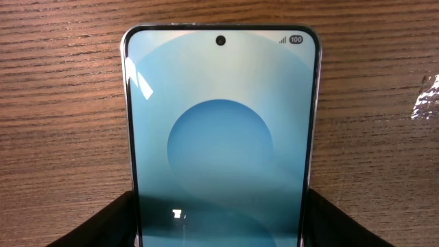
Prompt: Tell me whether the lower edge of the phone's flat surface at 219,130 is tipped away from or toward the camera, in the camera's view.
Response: Away

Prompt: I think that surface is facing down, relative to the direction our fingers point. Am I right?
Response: No

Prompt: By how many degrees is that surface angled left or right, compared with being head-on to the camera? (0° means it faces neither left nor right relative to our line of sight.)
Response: 1 degree right

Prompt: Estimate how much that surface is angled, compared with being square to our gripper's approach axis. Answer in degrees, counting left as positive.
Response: -1

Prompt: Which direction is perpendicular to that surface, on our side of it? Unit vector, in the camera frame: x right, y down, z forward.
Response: (0.01, 0.16, -0.99)

